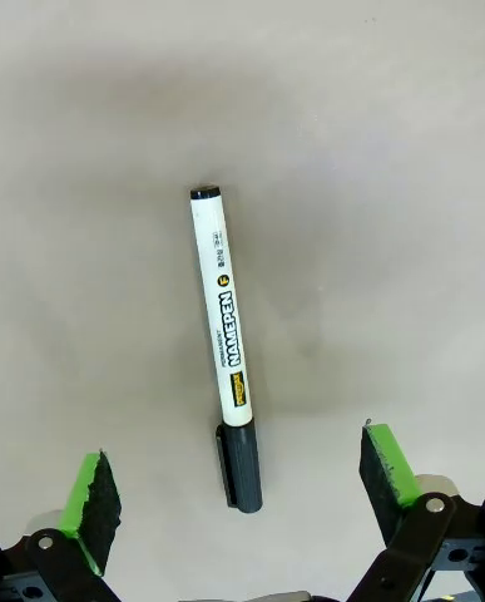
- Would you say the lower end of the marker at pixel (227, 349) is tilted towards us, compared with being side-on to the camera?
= nope
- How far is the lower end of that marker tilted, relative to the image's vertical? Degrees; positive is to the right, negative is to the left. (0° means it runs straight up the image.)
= 6
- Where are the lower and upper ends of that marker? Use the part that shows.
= (244, 513) and (207, 186)
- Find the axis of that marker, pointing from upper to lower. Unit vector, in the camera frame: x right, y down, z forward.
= (0.09, 0.94, 0.34)
